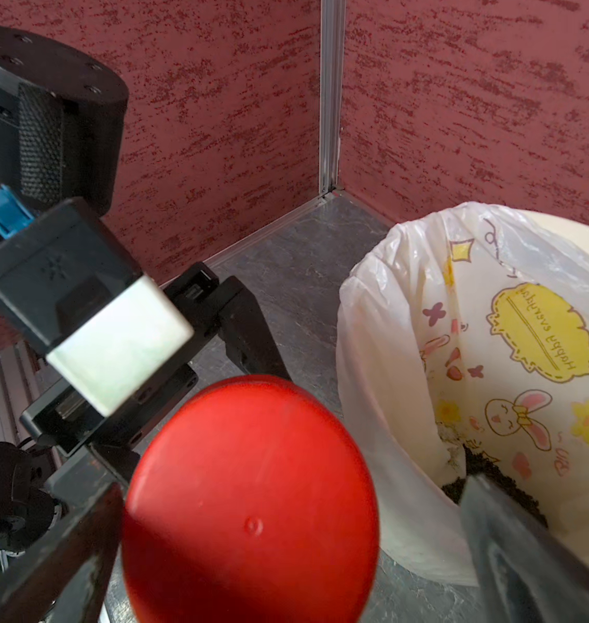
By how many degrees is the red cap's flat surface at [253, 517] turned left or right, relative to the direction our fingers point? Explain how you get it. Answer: Normal (right, down, forward): x=0.09, y=-0.15, z=-0.99
Fingers: x=-0.01, y=-0.46, z=0.89
Result: Right by 5 degrees.
